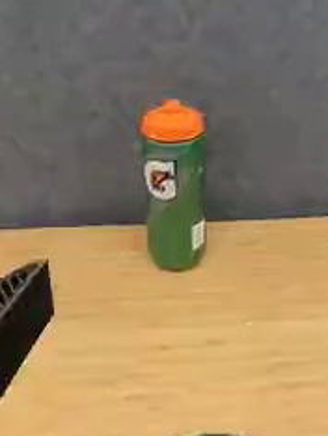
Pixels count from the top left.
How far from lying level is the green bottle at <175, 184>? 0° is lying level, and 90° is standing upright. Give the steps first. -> Ends: upper <173, 99>; lower <178, 269>
Axis, lower to upper (right, down, forward): x=-0.04, y=-0.84, z=-0.55
Up: x=-0.04, y=-0.81, z=-0.58
Result: 88°.
